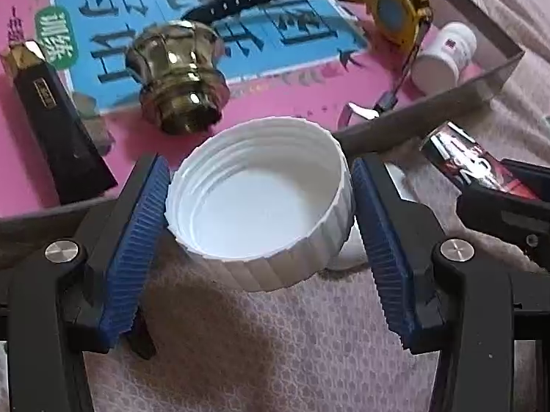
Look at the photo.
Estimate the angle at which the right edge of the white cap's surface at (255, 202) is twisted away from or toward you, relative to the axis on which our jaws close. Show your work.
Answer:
Normal (right, down, forward): (-0.05, -0.43, -0.90)
Line between the fingertips: (1.00, 0.00, 0.04)
Result: Toward by 5 degrees
